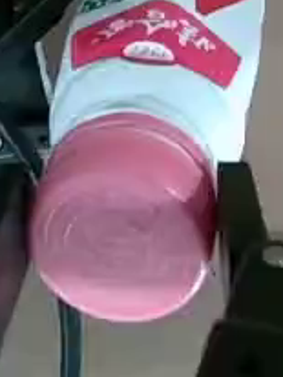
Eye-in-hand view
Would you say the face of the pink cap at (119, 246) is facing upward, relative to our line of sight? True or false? false
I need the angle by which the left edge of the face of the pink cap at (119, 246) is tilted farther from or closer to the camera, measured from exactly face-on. 6 degrees farther
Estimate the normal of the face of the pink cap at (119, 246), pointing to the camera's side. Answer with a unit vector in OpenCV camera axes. x=-0.06, y=0.42, z=-0.91
